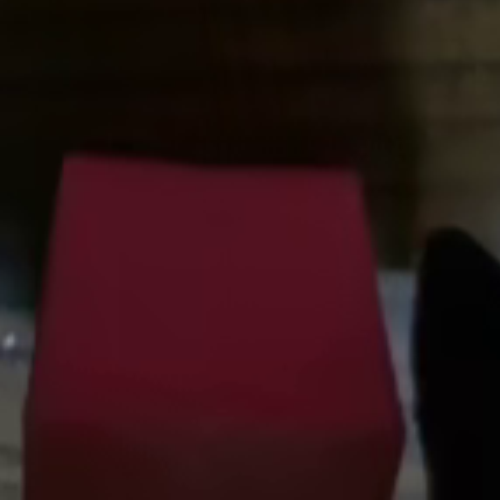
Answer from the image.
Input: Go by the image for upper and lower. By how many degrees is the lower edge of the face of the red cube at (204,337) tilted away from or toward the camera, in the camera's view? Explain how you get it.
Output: Normal (right, down, forward): (0.11, -0.69, -0.71)
Result: toward the camera by 40 deg
